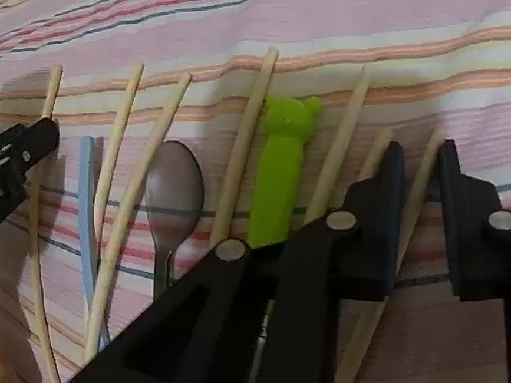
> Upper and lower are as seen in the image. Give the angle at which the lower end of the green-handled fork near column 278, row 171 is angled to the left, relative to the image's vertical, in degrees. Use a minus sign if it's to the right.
11
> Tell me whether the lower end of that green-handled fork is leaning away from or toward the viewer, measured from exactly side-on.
Toward
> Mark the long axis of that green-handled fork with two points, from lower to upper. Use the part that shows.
column 265, row 250 and column 296, row 91
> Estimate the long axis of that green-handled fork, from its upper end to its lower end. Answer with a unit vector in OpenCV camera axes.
x=-0.22, y=0.95, z=-0.20
